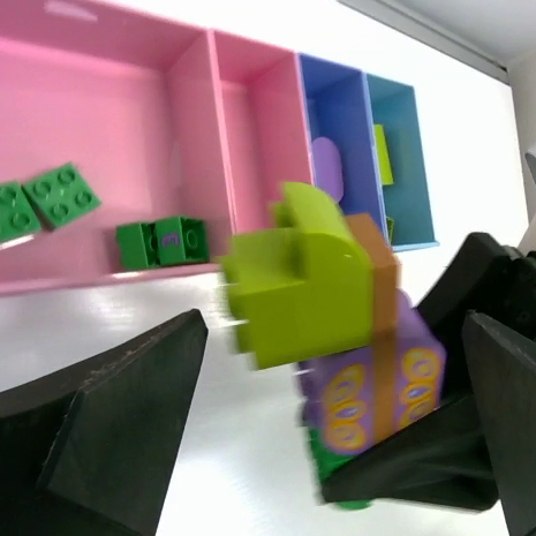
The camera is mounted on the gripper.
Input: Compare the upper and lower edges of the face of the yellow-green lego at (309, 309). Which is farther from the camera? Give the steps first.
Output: Normal (right, down, forward): [0.12, 0.51, -0.85]
Result: Lower.
